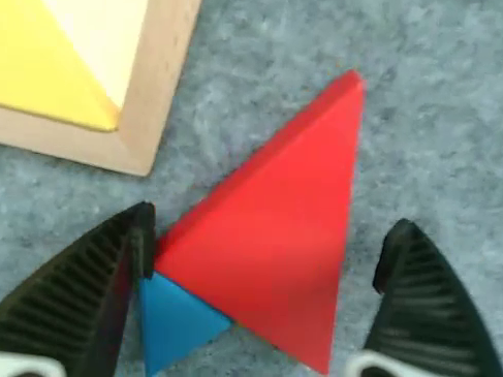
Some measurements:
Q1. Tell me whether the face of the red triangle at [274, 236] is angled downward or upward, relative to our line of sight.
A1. Downward.

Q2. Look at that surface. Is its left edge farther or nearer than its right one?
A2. Nearer.

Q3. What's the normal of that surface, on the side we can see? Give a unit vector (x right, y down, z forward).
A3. x=0.15, y=0.48, z=-0.86

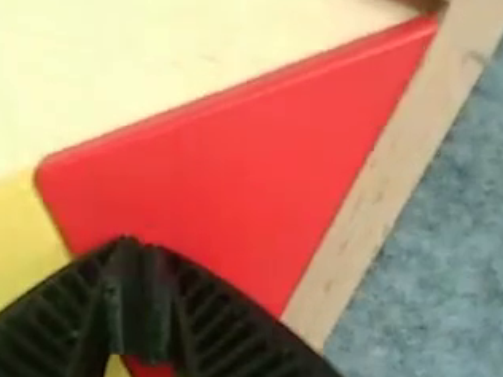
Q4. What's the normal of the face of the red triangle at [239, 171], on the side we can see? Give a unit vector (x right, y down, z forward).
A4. x=0.03, y=0.37, z=-0.93

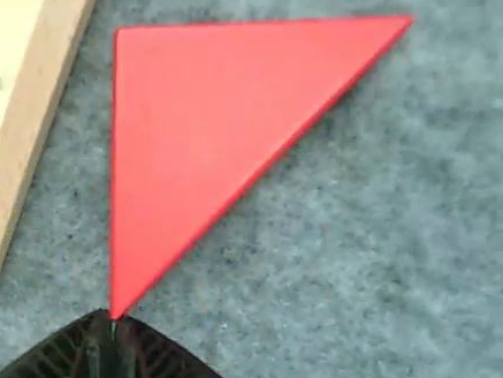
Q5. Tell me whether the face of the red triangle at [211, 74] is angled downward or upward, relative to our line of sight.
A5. Upward.

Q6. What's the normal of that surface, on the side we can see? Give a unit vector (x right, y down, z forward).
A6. x=0.05, y=-0.17, z=-0.98

